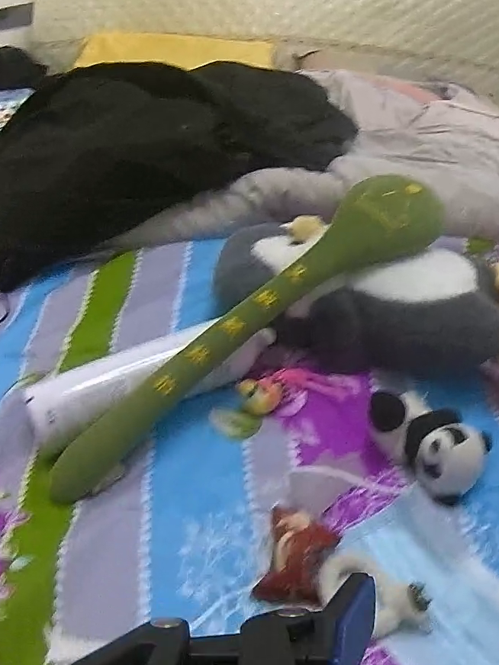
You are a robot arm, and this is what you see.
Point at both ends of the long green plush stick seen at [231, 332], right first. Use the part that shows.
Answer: [431, 189] and [51, 497]
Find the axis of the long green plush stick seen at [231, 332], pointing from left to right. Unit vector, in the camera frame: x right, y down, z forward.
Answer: x=0.74, y=-0.59, z=0.33
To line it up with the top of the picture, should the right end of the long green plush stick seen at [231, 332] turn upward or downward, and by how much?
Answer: turn it 39° down
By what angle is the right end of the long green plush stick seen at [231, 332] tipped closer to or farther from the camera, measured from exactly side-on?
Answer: 21° farther
